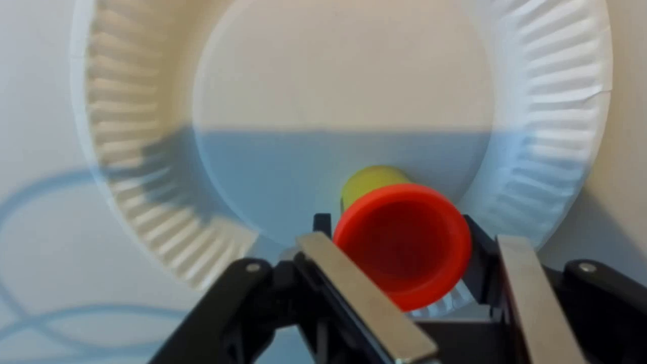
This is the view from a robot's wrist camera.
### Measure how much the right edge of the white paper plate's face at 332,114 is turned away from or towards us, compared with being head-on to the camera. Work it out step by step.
Normal (right, down, forward): x=0.00, y=0.37, z=-0.93
Result: away by 1 deg

